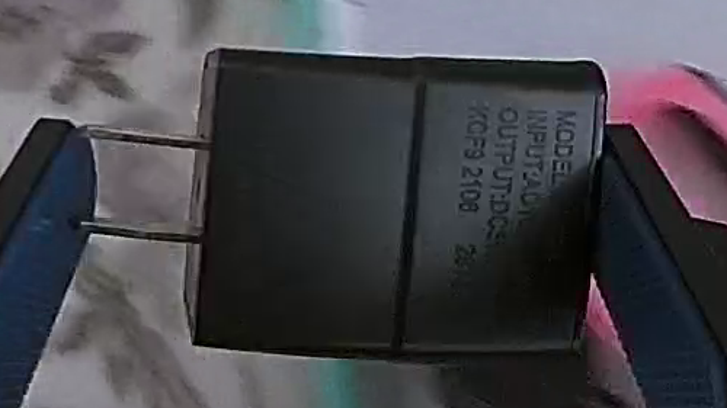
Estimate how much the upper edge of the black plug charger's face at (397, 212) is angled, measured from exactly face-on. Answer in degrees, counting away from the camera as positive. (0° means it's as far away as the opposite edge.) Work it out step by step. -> Normal (right, down, forward): [0.17, 0.13, -0.98]
Result: -8
